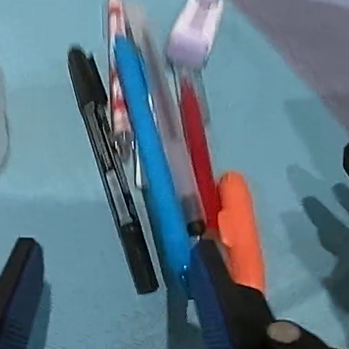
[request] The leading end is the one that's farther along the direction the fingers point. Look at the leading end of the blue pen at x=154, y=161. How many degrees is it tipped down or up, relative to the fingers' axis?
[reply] up by 38°
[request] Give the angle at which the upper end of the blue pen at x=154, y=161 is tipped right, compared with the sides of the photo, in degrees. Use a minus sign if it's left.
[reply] -15
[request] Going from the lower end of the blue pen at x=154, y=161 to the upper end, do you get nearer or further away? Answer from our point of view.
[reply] further away
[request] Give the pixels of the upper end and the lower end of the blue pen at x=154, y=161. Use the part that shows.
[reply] x=120, y=35 and x=186, y=288
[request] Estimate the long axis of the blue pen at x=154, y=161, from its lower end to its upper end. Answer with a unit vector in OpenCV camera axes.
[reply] (-0.24, -0.83, 0.51)
